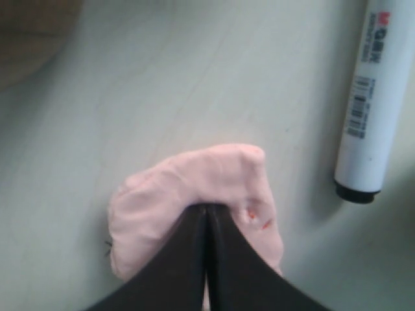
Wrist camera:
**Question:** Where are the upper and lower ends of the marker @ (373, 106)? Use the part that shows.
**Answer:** (392, 0) and (356, 202)

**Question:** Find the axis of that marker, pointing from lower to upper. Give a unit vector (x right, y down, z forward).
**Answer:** (0.01, -0.93, -0.37)

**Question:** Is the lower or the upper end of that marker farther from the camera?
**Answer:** lower

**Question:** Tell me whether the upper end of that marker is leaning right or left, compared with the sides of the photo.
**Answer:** right

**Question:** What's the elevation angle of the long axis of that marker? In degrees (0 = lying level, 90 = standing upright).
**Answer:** 2 deg

